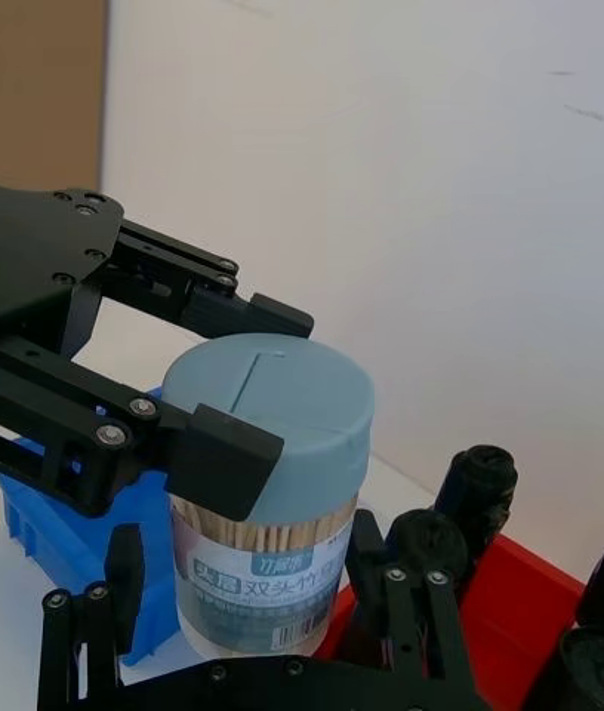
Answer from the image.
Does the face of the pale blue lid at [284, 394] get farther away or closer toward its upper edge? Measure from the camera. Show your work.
Normal (right, down, forward): (0.10, -0.83, -0.55)
Result: farther away
